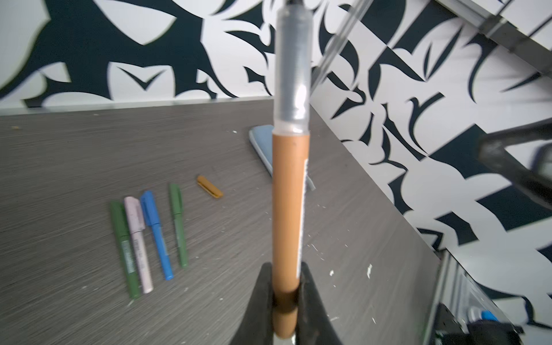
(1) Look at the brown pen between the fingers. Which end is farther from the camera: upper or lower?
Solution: lower
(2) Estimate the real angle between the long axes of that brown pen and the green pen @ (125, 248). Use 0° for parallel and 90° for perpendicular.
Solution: 50 deg
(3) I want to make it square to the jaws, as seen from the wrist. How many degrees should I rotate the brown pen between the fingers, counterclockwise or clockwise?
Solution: turn it 2 deg CCW
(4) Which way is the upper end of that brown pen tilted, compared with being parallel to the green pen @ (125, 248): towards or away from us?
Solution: towards
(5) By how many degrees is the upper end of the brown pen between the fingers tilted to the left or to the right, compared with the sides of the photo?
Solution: 3 deg right
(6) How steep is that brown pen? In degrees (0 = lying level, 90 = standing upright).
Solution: 51 deg
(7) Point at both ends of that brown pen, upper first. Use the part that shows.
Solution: (298, 0) and (282, 338)
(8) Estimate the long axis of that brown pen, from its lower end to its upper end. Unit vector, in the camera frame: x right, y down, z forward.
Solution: x=0.03, y=-0.95, z=-0.32
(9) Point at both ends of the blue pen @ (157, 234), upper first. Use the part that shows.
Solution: (144, 191) and (170, 279)
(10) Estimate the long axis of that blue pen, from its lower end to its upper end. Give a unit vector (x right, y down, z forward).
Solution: x=-0.50, y=-0.81, z=0.32
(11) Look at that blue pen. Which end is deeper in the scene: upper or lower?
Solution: upper
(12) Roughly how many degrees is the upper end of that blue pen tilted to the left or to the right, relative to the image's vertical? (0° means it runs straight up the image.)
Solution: 17 deg left
